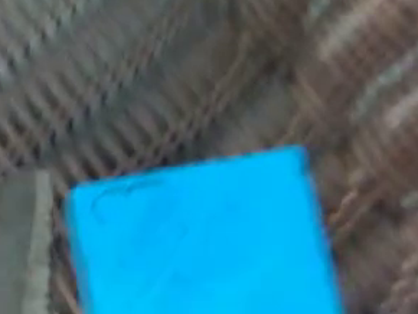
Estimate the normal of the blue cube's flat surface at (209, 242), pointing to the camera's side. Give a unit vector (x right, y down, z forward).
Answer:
(0.22, -0.10, -0.97)
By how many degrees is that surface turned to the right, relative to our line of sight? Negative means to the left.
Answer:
12
